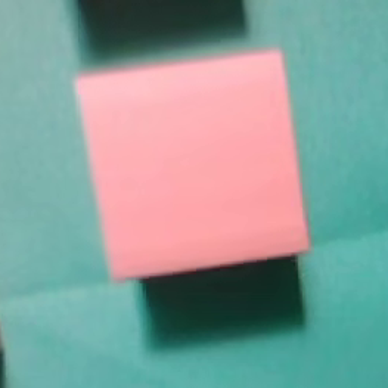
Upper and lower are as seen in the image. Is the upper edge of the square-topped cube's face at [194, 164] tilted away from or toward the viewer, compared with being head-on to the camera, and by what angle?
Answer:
away by 6°
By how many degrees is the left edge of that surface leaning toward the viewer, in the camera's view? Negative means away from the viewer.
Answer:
-5
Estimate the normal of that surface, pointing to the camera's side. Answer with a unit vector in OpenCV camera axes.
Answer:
x=-0.09, y=-0.06, z=-0.99
